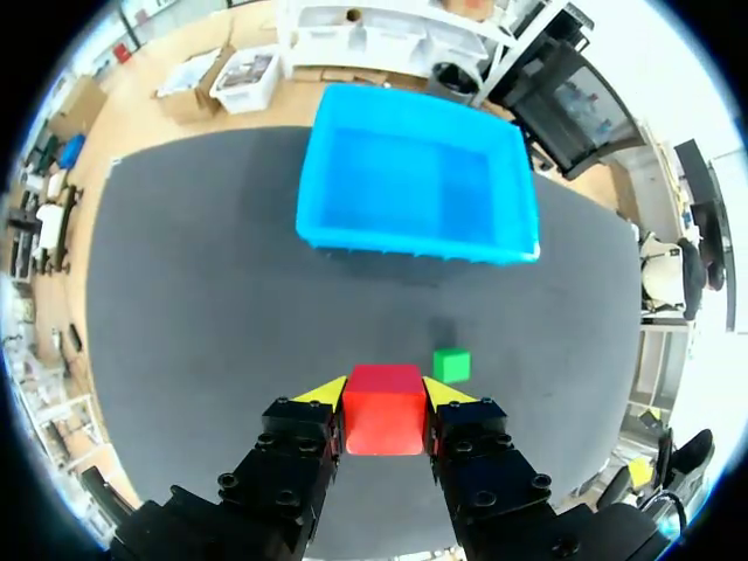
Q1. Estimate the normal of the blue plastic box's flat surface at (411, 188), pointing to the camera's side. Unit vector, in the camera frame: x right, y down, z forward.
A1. (0.14, -0.04, -0.99)

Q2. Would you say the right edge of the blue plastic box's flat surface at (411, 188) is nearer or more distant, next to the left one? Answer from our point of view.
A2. more distant

